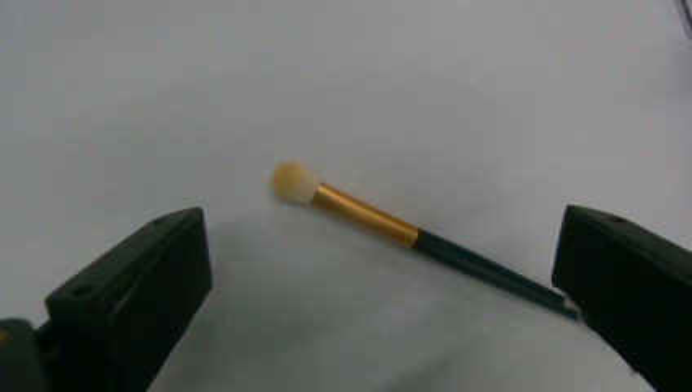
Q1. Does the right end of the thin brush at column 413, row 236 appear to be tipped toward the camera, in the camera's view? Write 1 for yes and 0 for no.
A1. 0

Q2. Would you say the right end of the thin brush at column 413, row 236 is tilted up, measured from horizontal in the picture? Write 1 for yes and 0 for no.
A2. 0

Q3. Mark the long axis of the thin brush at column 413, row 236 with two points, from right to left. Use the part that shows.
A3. column 579, row 313 and column 274, row 172

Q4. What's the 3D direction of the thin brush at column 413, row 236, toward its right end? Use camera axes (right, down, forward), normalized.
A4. x=0.89, y=0.42, z=0.16

